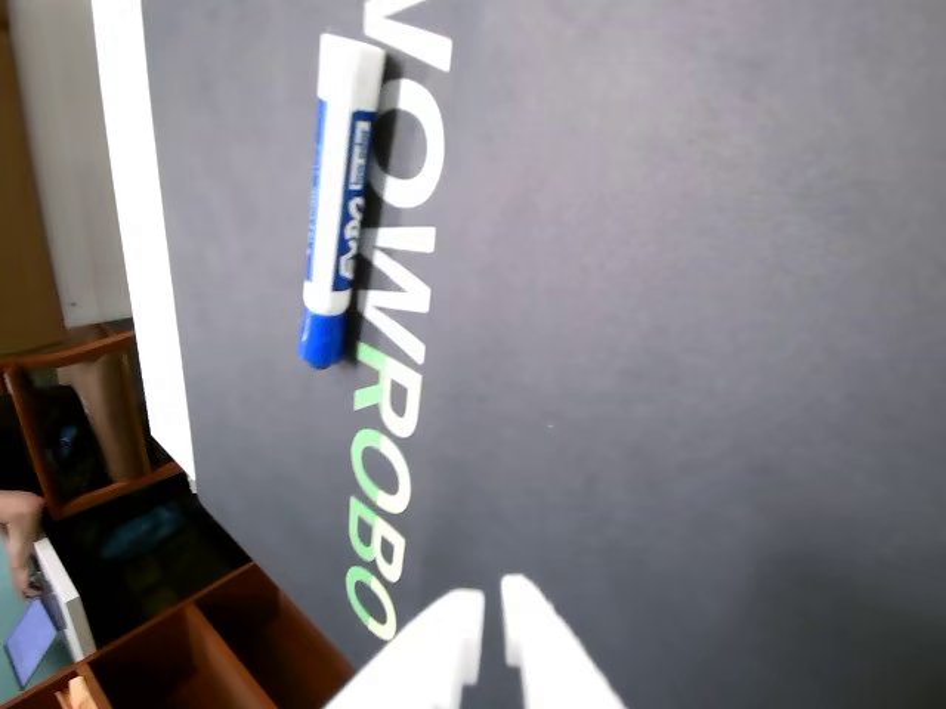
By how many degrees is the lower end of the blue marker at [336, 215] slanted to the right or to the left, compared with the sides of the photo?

left by 7°

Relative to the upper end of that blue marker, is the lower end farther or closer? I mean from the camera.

farther

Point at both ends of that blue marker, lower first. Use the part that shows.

[318, 367] and [357, 41]

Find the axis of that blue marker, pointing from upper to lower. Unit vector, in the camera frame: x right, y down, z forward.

[-0.25, 0.82, 0.51]

